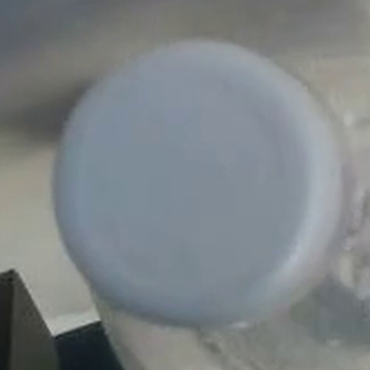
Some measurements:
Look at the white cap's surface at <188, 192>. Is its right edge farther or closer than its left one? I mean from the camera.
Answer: closer
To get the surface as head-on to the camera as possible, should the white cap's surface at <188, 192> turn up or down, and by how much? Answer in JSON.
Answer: {"turn": "down", "degrees": 2}
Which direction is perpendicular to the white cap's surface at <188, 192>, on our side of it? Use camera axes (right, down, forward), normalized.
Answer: (-0.21, -0.04, -0.98)
